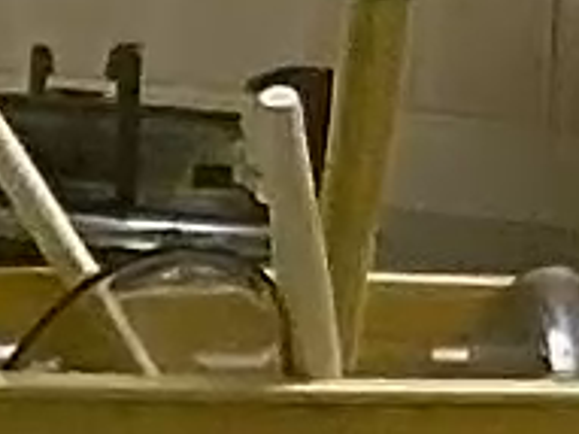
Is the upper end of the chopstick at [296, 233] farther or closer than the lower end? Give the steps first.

Ends: upper [266, 85]; lower [324, 382]
Axis, lower to upper (right, down, forward): (-0.17, -0.92, -0.36)
Result: closer

